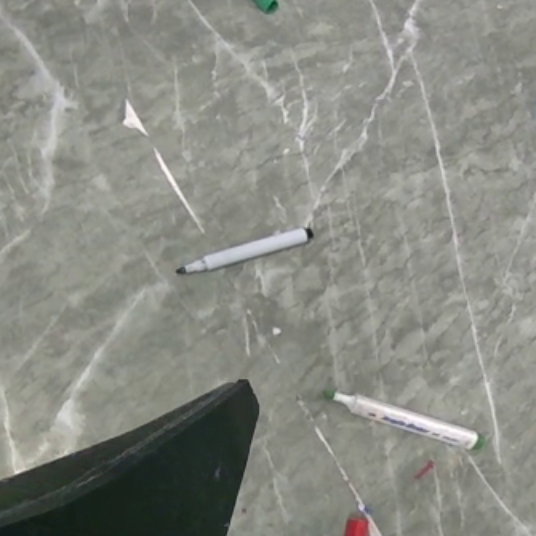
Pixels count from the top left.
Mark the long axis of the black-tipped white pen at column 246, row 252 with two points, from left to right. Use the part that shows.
column 176, row 272 and column 312, row 232

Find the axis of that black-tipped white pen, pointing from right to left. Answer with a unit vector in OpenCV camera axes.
[-0.93, 0.31, -0.22]

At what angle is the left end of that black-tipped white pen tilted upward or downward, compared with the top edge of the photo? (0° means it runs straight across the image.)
down by 16 degrees

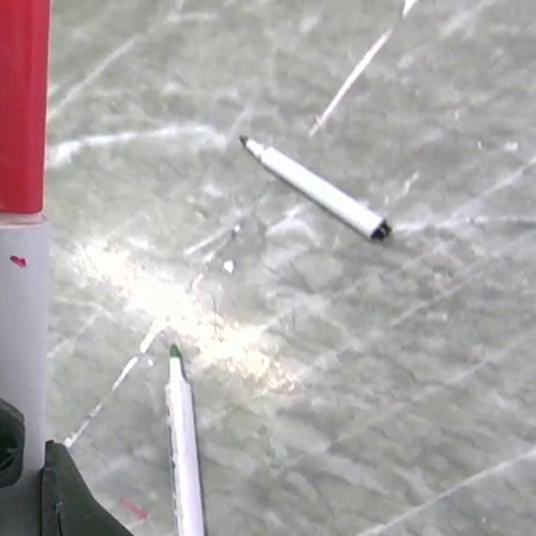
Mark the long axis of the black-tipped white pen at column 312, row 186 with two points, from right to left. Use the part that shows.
column 388, row 236 and column 239, row 138

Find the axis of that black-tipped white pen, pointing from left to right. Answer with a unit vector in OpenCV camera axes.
[0.74, 0.59, -0.31]

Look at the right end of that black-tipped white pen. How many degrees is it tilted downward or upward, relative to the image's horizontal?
down by 33 degrees

